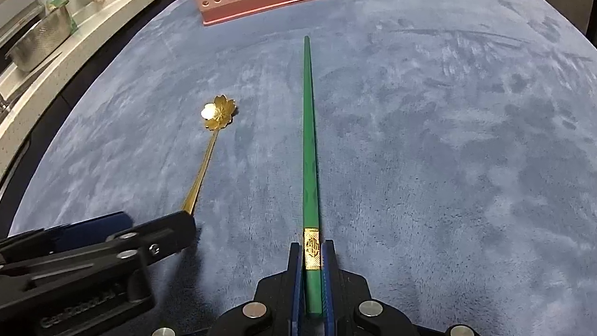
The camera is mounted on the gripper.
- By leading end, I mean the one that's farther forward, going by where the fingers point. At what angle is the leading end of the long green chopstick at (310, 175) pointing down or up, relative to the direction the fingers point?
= 37 deg up
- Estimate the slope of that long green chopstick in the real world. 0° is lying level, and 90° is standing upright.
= 2 deg
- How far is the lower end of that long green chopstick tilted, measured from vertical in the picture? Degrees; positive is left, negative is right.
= -1
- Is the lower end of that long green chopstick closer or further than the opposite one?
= closer
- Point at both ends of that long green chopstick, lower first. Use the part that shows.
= (313, 315) and (306, 36)
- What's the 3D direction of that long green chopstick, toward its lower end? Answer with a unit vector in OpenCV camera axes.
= [-0.01, 0.76, -0.65]
